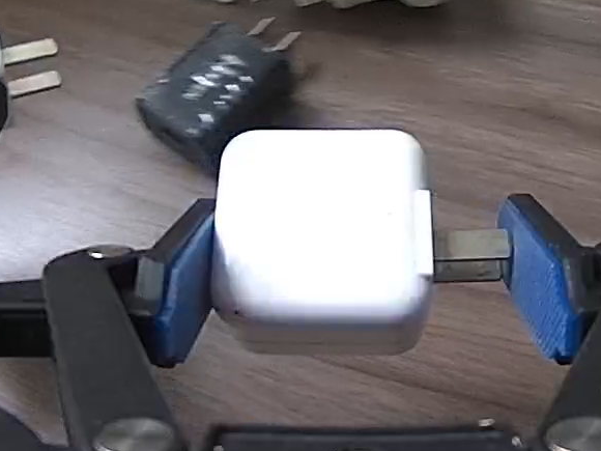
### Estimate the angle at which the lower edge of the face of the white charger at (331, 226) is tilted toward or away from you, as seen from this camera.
23° toward

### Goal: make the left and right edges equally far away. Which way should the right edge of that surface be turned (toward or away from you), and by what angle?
turn it 3° away from me

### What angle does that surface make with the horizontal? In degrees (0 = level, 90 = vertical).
5°

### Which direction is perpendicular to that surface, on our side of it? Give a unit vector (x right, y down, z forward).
[-0.08, -0.40, -0.91]

